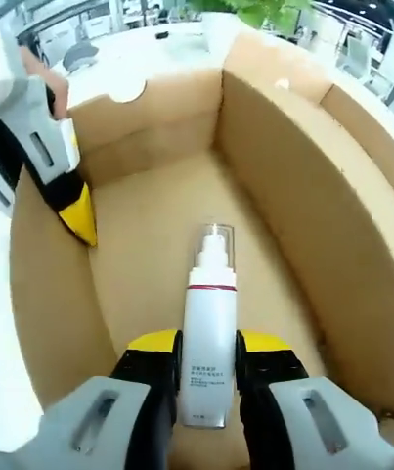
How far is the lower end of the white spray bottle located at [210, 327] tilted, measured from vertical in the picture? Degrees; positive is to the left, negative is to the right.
3
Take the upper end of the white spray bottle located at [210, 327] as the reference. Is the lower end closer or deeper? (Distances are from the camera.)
closer
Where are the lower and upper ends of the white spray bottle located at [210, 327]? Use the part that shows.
[203, 427] and [213, 224]
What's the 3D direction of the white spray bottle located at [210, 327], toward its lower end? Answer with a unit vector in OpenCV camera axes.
(-0.06, 0.84, -0.54)
